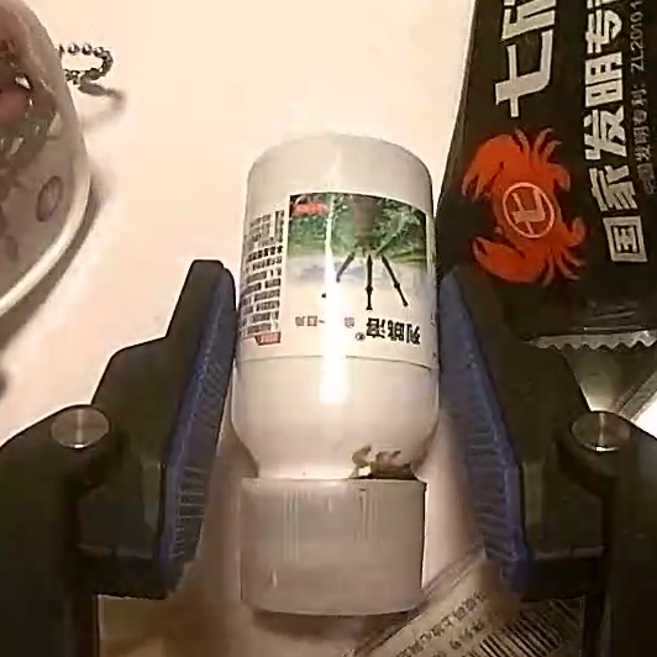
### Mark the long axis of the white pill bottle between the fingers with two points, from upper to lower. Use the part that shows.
(336,133) and (331,619)

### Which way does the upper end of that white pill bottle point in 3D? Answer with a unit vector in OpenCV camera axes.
x=0.01, y=-0.99, z=0.10

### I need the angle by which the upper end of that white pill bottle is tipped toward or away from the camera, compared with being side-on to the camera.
away from the camera by 2°

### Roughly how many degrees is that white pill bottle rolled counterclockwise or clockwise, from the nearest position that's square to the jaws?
clockwise by 1°

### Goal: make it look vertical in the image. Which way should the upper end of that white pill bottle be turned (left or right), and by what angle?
turn it left by 1°

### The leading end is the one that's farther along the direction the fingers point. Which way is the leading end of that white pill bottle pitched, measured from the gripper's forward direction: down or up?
up

